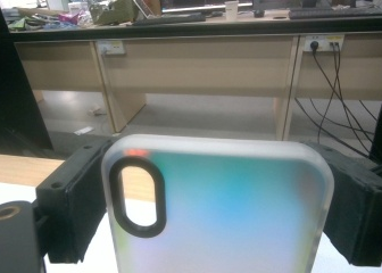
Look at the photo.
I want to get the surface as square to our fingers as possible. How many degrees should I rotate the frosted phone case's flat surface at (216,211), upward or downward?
turn it 2° up

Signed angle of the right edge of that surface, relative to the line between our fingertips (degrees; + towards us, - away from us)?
6

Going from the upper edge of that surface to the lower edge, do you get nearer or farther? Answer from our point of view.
farther

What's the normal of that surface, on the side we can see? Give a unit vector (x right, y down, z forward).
[-0.07, 0.34, -0.94]

